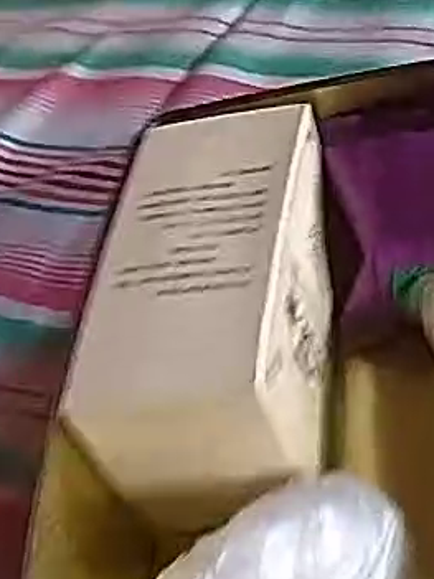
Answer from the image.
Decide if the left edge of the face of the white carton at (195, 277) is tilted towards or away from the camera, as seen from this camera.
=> away from the camera
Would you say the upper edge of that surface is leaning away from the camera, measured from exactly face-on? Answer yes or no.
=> yes
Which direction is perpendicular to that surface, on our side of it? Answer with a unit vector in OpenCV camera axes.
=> (-0.31, -0.68, -0.66)
